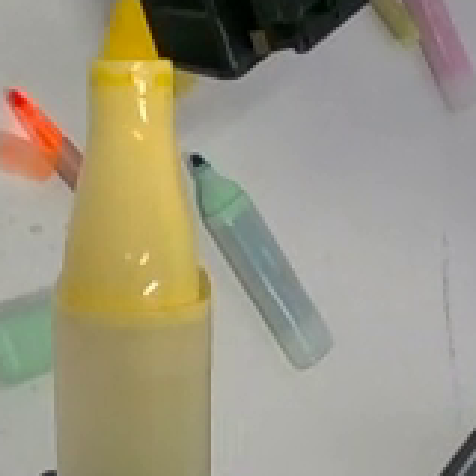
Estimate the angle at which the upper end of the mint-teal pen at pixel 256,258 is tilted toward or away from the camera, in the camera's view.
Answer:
12° toward.
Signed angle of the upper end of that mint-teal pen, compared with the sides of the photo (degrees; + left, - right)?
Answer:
32
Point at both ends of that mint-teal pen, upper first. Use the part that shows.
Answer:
193,155 and 319,361
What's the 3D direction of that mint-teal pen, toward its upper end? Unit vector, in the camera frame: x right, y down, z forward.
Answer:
[-0.52, -0.84, -0.18]
